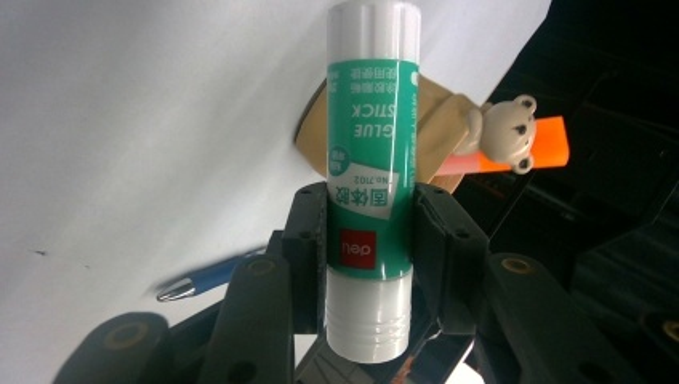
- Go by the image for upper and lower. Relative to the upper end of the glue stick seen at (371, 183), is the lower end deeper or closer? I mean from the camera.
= Deeper.
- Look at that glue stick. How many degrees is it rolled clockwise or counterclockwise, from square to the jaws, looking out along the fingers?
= 1° counterclockwise.
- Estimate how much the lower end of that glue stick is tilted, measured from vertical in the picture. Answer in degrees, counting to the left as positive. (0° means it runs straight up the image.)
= 0
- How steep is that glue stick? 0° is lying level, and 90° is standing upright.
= 26°.
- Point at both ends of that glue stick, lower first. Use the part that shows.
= (370, 363) and (372, 0)
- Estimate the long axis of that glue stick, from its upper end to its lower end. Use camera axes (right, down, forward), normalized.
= [0.01, 0.98, 0.18]
